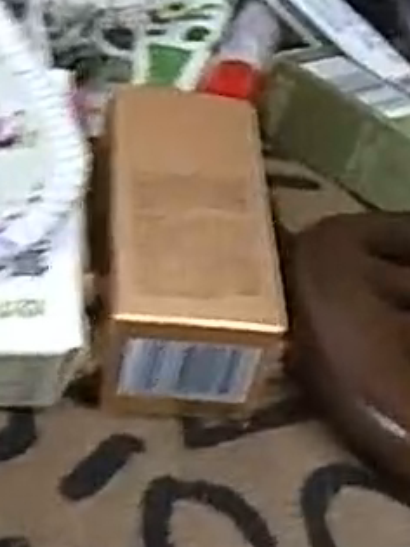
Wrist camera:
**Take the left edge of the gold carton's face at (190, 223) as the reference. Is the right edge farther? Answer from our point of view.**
Yes

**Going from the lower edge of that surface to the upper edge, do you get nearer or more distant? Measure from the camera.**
More distant

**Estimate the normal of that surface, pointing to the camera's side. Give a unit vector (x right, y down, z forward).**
[0.21, -0.76, -0.61]

